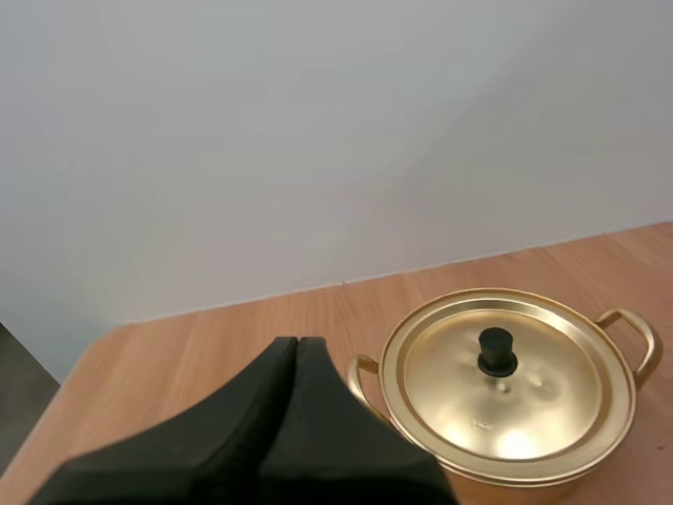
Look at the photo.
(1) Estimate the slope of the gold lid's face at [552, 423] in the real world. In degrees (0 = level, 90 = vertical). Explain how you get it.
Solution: Normal (right, down, forward): [-0.21, -0.83, -0.51]
Up: [-0.20, -0.82, -0.54]
Result: 2°
